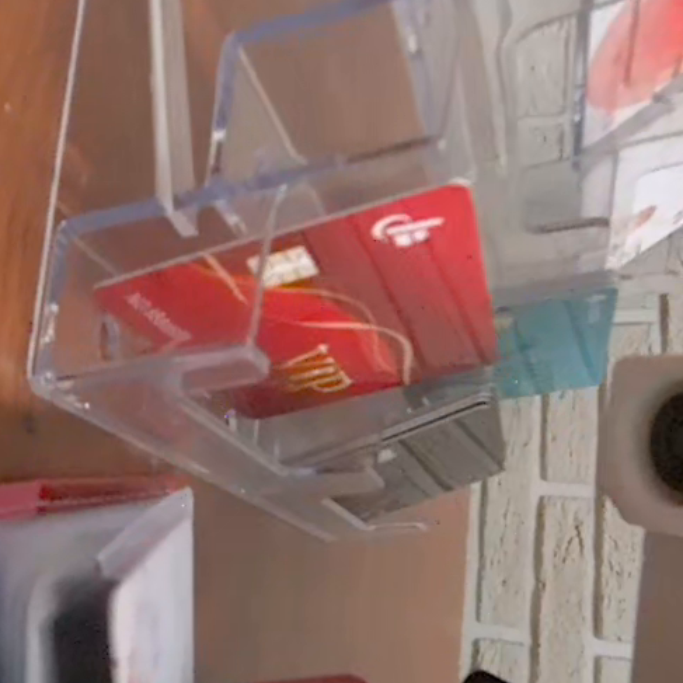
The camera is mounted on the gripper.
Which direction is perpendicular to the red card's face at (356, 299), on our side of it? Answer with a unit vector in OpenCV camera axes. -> x=0.23, y=0.91, z=-0.33
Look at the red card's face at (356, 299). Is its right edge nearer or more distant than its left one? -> More distant.
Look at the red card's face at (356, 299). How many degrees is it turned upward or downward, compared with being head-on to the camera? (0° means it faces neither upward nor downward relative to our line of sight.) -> Down by 68°.
